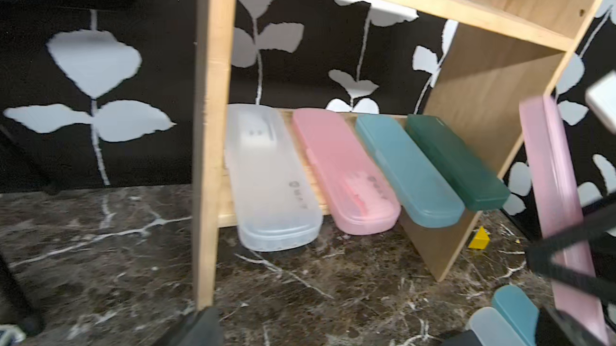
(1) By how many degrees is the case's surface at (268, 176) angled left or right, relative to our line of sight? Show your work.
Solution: Normal (right, down, forward): [0.10, -0.78, -0.62]
Result: right by 3 degrees
